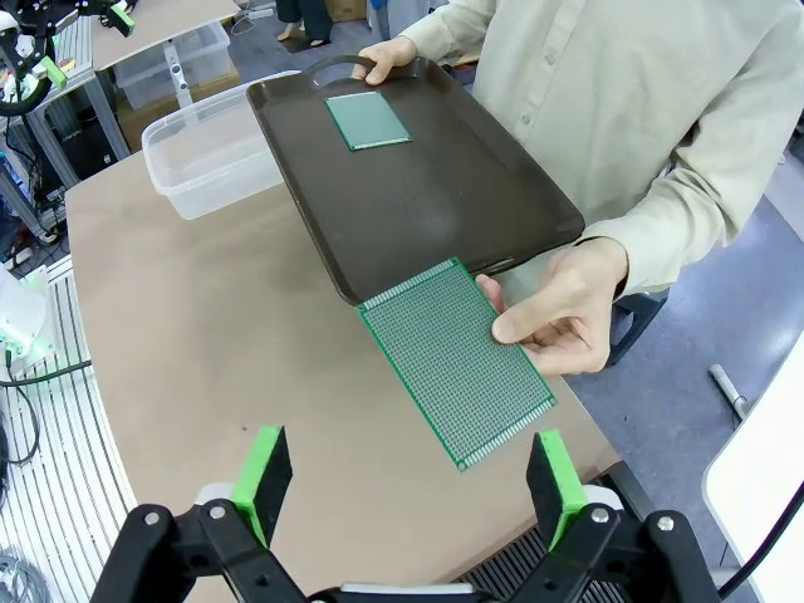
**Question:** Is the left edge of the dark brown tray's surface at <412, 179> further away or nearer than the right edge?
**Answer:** nearer

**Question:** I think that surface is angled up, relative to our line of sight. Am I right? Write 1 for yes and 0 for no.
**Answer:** 1

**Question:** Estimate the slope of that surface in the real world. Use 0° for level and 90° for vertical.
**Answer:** 4 degrees

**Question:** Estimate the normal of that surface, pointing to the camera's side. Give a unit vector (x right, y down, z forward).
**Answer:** (0.13, -0.52, -0.84)

